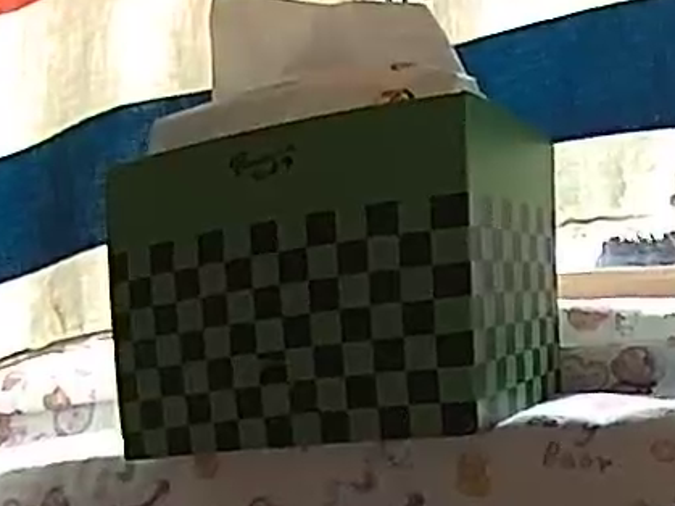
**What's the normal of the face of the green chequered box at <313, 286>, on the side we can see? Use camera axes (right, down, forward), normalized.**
(-0.45, 0.00, -0.89)

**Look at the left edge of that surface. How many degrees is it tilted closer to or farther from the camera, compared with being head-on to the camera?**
Farther by 28 deg

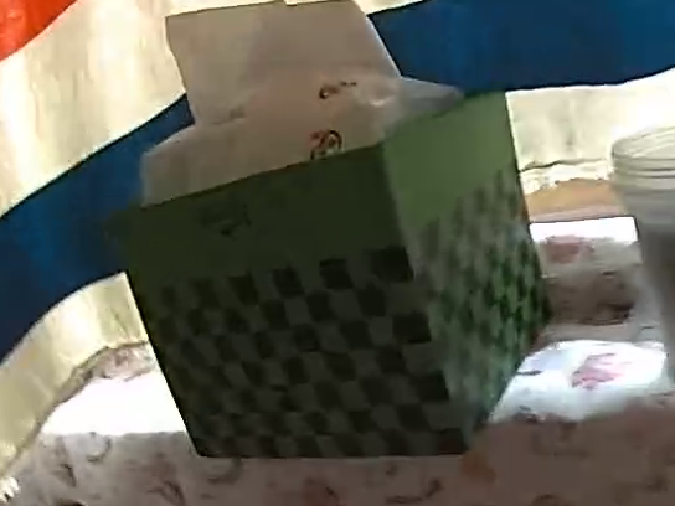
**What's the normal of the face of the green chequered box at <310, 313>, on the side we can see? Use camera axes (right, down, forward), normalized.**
(-0.51, 0.36, -0.78)

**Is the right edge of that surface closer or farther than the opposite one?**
Closer

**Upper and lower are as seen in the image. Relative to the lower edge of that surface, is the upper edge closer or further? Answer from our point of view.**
Closer

